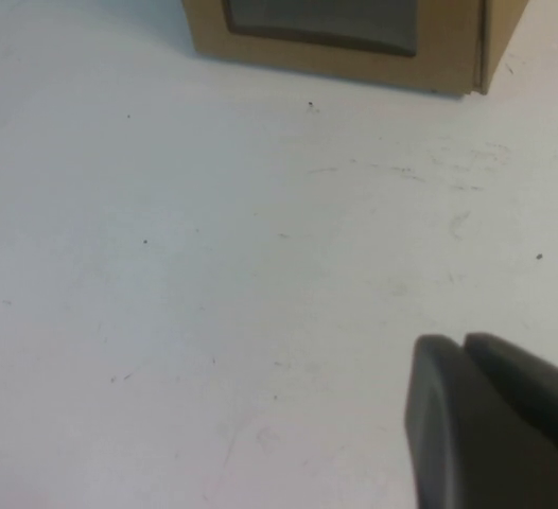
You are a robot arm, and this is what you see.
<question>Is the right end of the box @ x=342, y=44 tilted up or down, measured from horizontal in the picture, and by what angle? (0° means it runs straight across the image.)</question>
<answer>6° down</answer>
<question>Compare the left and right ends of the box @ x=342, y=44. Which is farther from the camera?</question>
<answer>Left</answer>
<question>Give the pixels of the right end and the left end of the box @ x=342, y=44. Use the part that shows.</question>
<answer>x=515, y=61 and x=182, y=28</answer>
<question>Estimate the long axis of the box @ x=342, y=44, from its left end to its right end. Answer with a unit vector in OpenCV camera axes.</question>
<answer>[0.82, 0.28, -0.50]</answer>
